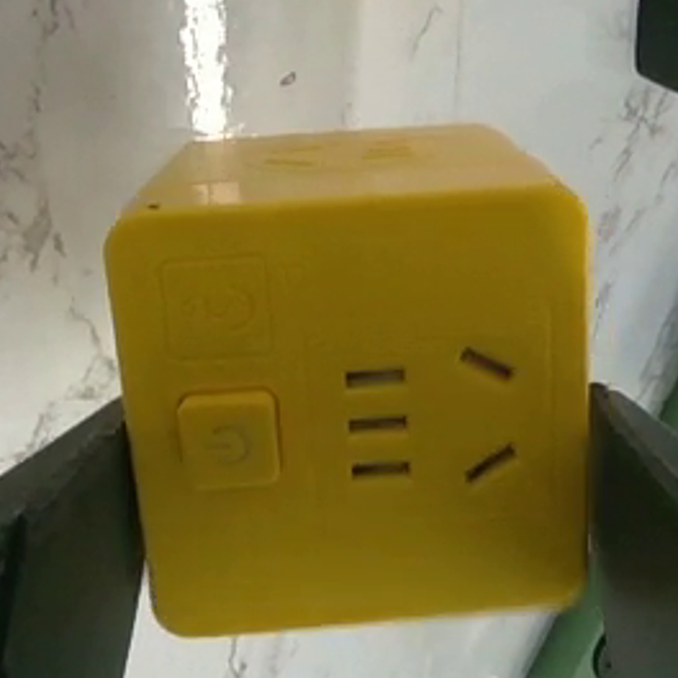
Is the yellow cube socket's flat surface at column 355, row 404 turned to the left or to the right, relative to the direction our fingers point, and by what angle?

right by 6°

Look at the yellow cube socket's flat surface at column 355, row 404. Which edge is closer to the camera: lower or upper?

upper

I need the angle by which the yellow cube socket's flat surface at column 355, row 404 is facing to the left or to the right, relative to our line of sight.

right by 4°

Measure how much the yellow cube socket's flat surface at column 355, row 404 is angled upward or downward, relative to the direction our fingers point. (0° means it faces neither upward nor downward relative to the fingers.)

up by 34°

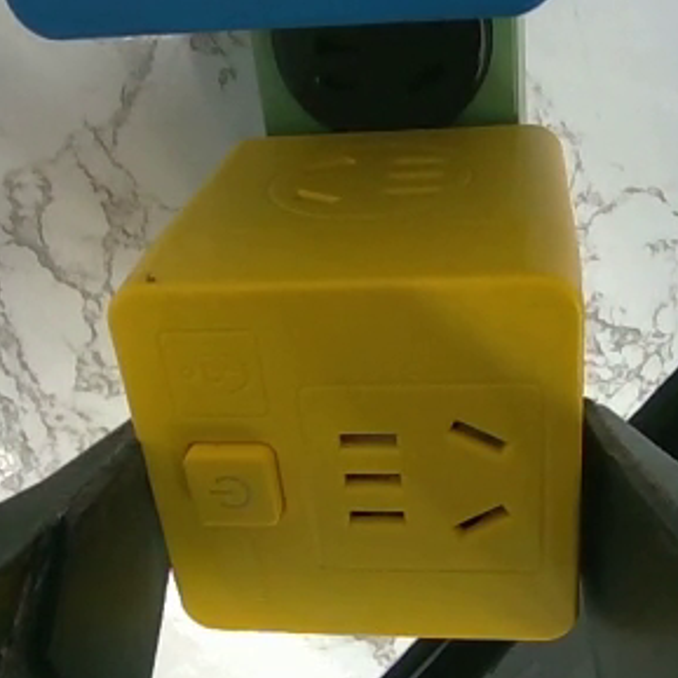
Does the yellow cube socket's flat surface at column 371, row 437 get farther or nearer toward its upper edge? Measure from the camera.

nearer

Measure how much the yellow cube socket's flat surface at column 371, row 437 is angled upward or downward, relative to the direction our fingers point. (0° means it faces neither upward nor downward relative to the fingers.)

up by 27°

